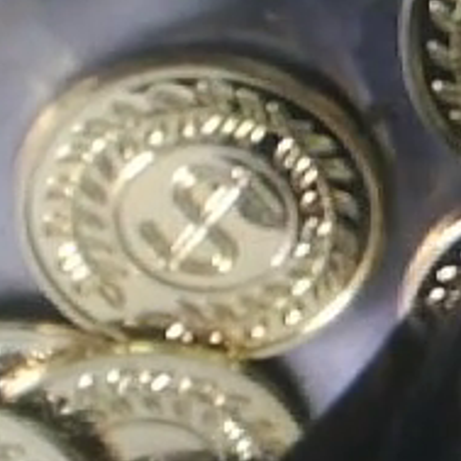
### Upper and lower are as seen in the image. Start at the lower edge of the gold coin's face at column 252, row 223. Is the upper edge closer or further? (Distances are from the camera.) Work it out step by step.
Normal (right, down, forward): (-0.15, 0.48, -0.87)
Result: closer

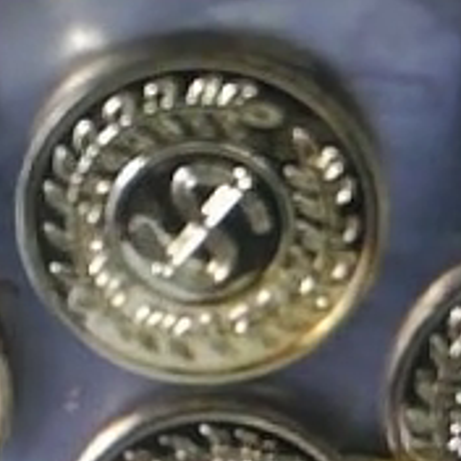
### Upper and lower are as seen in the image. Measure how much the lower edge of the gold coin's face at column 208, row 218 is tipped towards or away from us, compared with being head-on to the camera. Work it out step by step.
Normal (right, down, forward): (-0.01, 0.36, -0.93)
Result: 20 degrees away

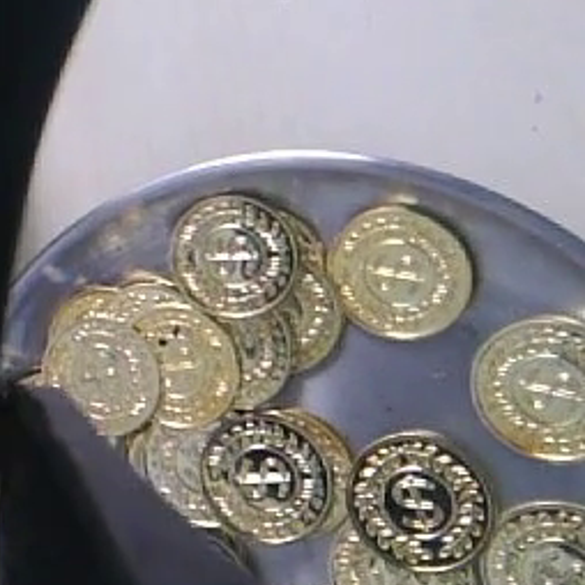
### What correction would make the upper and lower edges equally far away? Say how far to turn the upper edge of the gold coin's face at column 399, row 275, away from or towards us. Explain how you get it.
Normal (right, down, forward): (-0.18, 0.10, -0.98)
Result: turn it 5 degrees away from us

